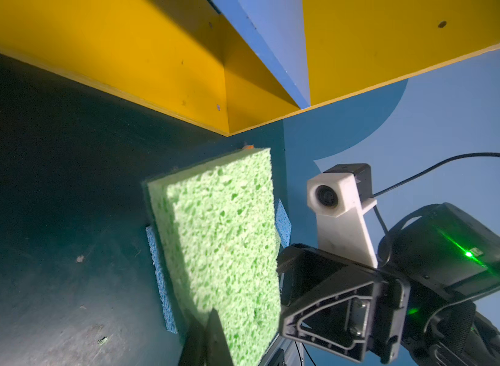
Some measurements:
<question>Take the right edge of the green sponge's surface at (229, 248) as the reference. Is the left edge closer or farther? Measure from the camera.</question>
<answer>closer</answer>
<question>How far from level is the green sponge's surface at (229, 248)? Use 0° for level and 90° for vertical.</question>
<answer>13°</answer>
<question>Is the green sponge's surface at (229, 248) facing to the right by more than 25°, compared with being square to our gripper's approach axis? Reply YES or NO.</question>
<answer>YES</answer>
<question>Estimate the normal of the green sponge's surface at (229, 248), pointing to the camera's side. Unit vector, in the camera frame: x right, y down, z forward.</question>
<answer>(0.81, 0.03, -0.59)</answer>
